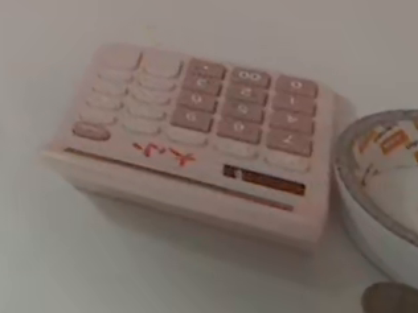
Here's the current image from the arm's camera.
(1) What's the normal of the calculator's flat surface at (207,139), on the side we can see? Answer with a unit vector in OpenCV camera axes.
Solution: x=0.04, y=-0.83, z=-0.56
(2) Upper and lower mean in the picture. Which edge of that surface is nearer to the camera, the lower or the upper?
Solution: the lower edge
